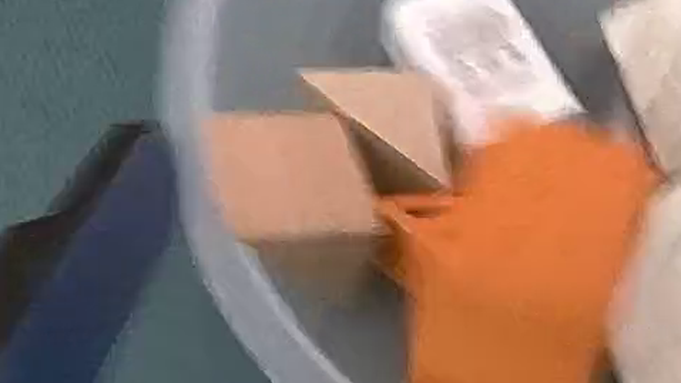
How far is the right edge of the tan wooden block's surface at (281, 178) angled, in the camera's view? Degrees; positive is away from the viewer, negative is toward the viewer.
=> 5
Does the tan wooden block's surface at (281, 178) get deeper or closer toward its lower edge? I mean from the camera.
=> Closer.
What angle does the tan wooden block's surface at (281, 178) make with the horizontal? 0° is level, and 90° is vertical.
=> 8°.
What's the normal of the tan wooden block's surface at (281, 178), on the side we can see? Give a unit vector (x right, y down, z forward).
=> (0.13, -0.42, -0.90)
